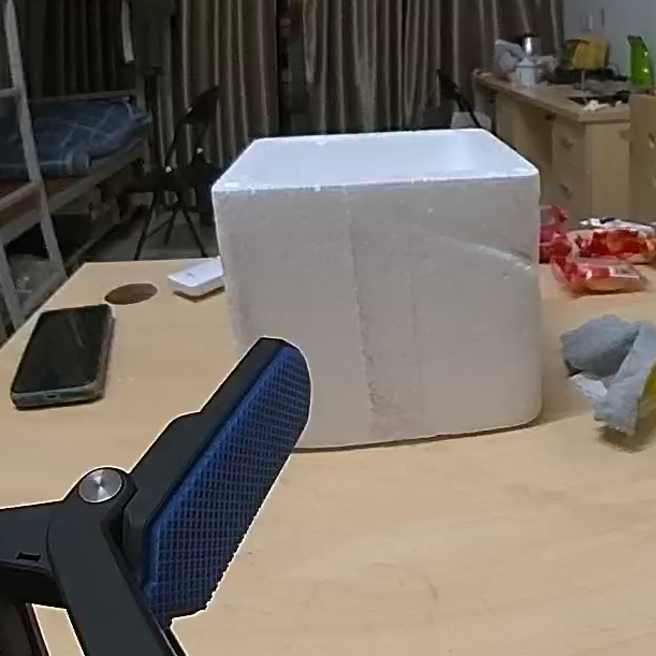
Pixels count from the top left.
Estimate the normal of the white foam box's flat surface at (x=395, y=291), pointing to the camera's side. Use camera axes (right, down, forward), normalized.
(-0.01, 0.42, -0.91)

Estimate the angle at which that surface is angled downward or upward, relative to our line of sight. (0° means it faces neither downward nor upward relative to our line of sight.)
22° down

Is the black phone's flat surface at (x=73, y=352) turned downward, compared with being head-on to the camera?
no

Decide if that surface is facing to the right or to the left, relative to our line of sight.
left

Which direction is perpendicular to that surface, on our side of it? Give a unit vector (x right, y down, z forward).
(-0.11, -0.90, -0.41)

